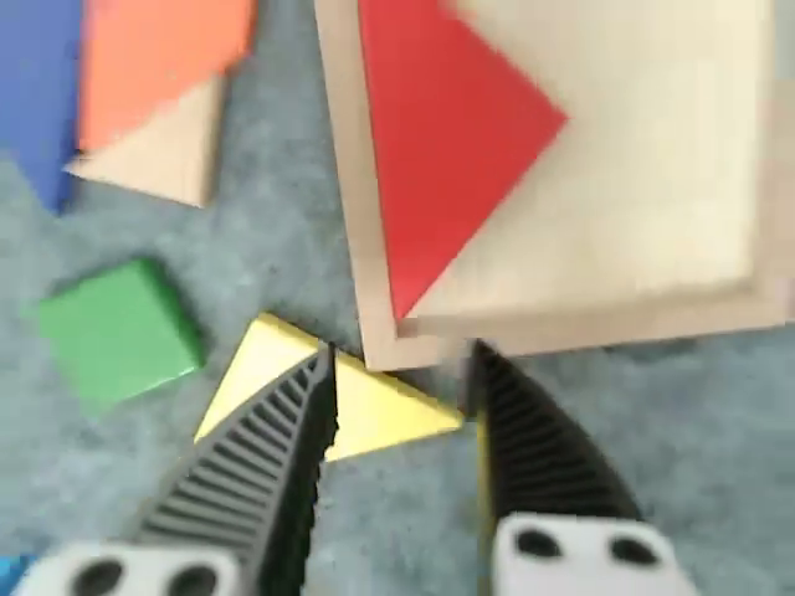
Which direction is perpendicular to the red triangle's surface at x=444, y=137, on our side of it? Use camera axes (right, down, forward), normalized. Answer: [0.04, 0.31, -0.95]
